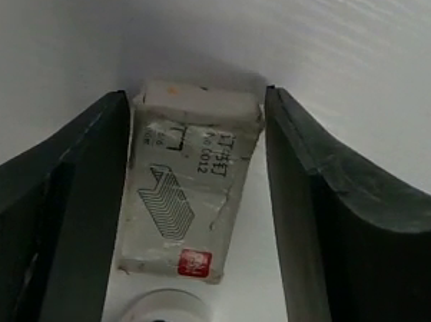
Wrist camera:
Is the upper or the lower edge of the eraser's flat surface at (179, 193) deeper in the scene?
Lower
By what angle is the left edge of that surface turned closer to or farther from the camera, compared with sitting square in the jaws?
Closer by 1°
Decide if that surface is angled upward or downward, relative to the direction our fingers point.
Up
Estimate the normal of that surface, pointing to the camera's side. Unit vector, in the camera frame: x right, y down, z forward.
[0.02, 0.55, -0.83]
